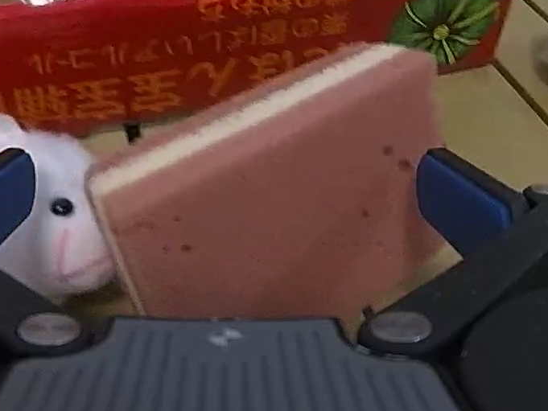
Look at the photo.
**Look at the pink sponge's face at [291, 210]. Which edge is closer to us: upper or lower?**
upper

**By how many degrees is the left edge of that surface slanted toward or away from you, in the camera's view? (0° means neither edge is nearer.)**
35 deg toward

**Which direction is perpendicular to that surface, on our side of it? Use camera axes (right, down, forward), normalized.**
(0.52, 0.29, -0.80)

